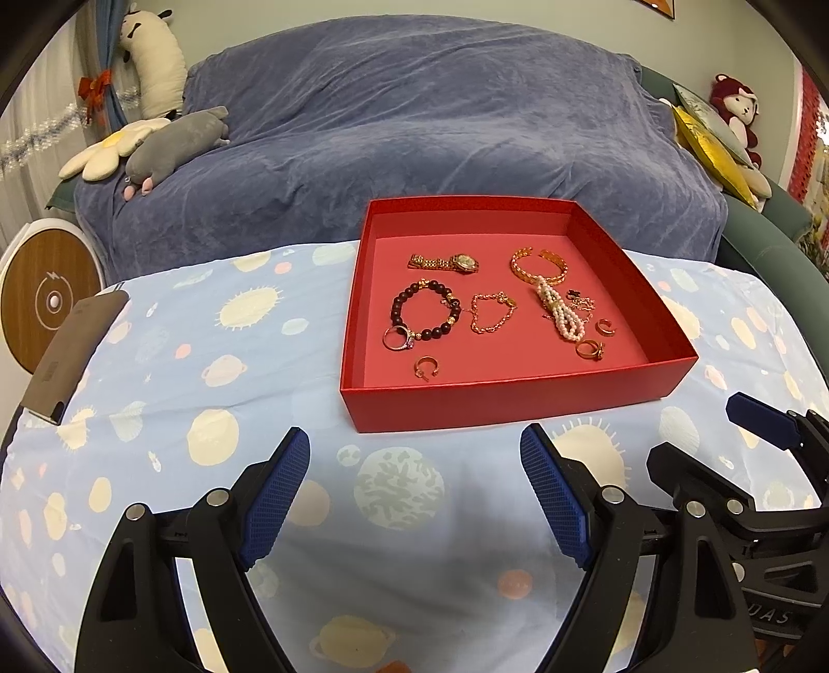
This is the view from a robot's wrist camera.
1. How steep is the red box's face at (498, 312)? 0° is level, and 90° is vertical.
1 degree
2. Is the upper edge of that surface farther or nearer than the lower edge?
Farther
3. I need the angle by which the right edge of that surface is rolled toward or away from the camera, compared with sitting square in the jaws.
Toward by 3 degrees
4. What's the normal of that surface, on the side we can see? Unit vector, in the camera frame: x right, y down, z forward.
[-0.04, -0.67, -0.74]
